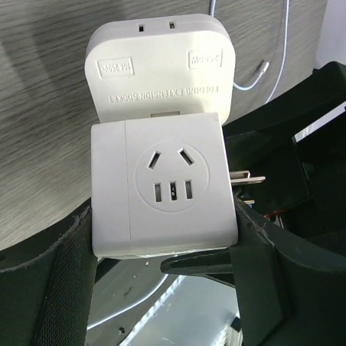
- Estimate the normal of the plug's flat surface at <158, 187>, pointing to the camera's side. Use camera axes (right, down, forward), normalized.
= [-0.04, -0.29, -0.96]
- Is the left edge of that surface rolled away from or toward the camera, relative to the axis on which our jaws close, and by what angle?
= 3 deg away
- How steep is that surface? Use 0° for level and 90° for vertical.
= 68 deg
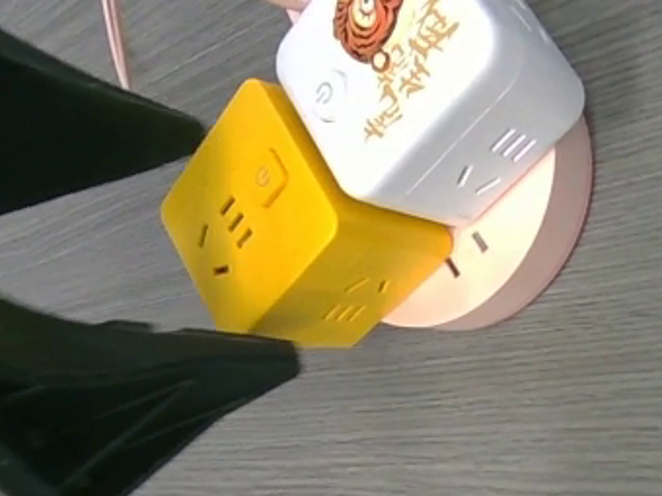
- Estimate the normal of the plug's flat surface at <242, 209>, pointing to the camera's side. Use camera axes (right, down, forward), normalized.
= [-0.66, -0.09, -0.74]
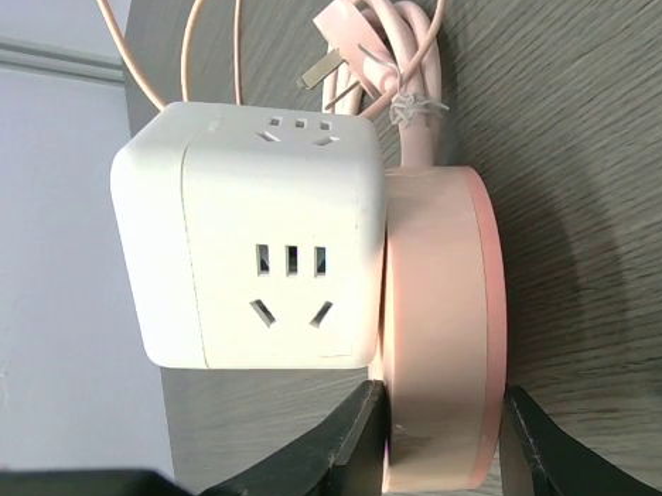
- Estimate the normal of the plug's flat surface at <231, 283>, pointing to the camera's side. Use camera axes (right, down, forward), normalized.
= [-0.03, 0.42, -0.91]
